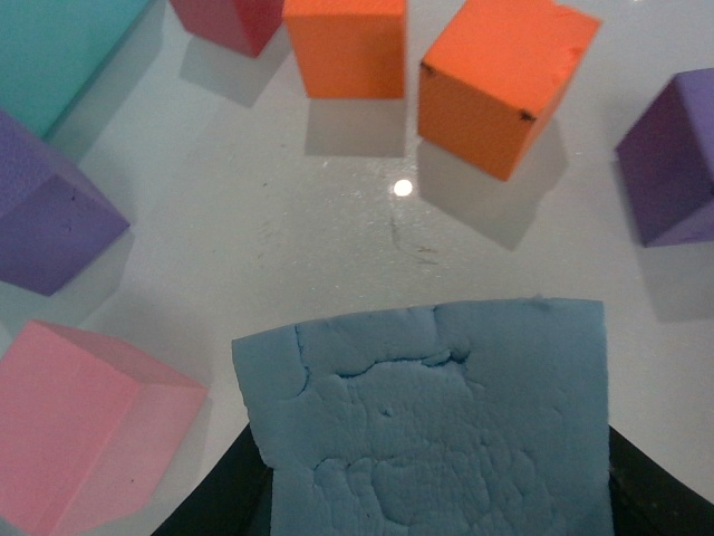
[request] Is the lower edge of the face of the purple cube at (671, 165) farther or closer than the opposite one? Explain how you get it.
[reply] Normal (right, down, forward): (-0.99, 0.14, 0.08)
Result: Farther
